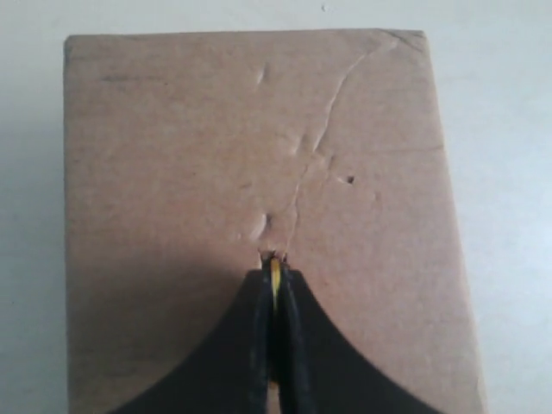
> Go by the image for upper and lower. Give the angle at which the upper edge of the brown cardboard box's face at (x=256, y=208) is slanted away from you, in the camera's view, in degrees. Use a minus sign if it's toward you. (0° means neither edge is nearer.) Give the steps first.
Normal (right, down, forward): (0.13, -0.12, -0.98)
Result: 7
